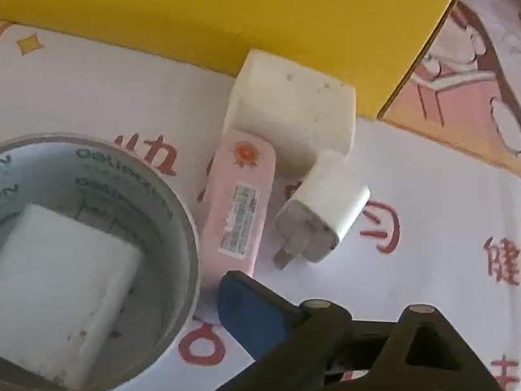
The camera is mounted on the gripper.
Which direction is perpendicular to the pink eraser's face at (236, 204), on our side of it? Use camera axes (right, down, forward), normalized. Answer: x=0.29, y=-0.52, z=-0.80
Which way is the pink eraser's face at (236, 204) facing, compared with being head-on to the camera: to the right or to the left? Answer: Right.
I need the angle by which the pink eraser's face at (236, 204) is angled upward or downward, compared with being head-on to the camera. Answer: 32 deg up.
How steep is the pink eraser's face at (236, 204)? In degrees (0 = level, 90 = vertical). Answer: 3 deg.
